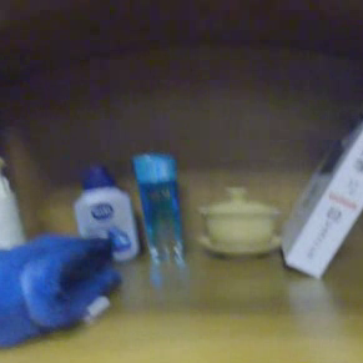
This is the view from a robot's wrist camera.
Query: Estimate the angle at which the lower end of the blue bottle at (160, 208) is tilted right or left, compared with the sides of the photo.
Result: Right by 8 degrees.
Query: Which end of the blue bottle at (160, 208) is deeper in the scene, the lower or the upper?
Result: Lower.
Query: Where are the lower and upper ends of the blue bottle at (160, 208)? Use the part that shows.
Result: (169, 266) and (152, 152)
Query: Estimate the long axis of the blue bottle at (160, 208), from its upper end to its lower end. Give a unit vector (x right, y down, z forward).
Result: (0.10, 0.99, 0.14)
